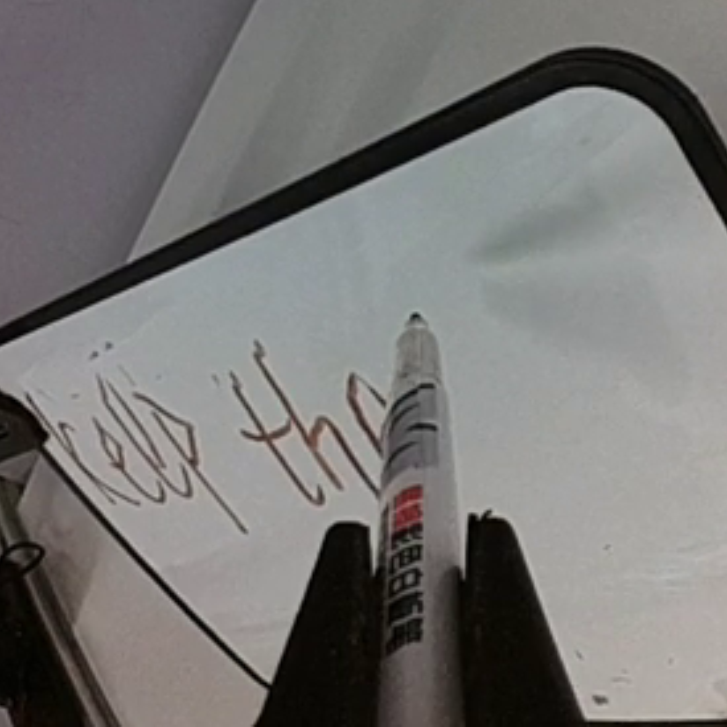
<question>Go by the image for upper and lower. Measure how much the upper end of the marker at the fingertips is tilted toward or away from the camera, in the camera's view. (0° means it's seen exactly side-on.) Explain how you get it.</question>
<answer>Ends: upper (416,315); lower (424,726)
Axis, lower to upper (right, down, forward): (0.05, -0.30, 0.95)
Result: 69° away from the camera</answer>
